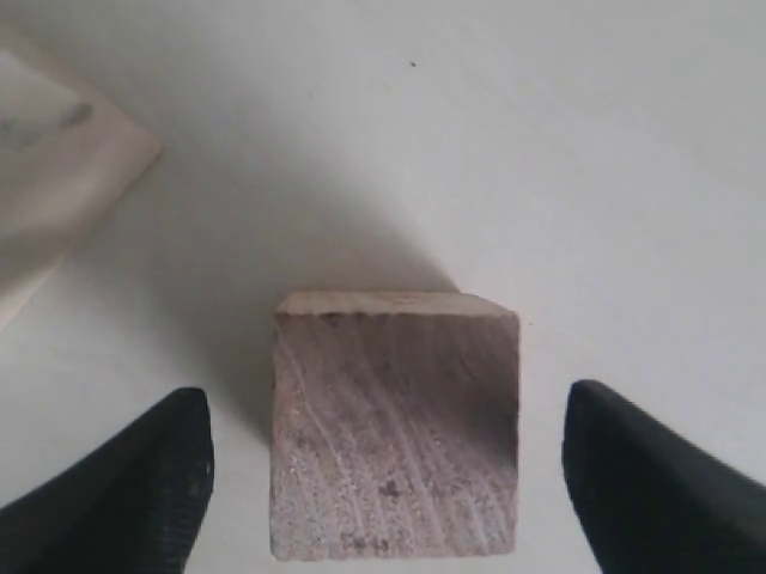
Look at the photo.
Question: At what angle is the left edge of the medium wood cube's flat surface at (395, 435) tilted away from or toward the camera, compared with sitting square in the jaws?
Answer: 0°.

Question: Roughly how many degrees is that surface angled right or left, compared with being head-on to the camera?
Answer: Right by 3°.

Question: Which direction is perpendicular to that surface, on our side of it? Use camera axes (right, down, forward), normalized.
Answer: (0.02, 0.07, -1.00)

